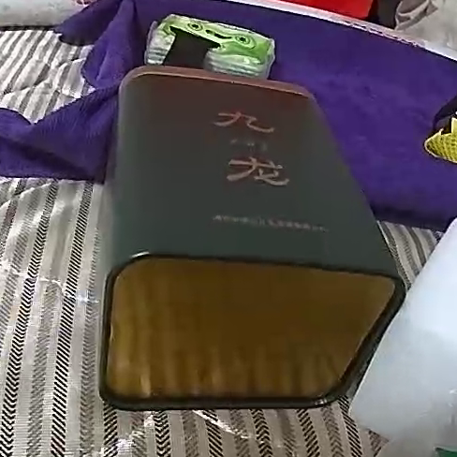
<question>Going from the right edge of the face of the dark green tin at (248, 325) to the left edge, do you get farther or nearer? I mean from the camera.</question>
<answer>Nearer</answer>
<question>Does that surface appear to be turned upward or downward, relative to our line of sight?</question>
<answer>Downward</answer>
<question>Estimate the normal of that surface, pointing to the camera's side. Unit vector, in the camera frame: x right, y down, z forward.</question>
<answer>x=0.12, y=0.62, z=-0.78</answer>
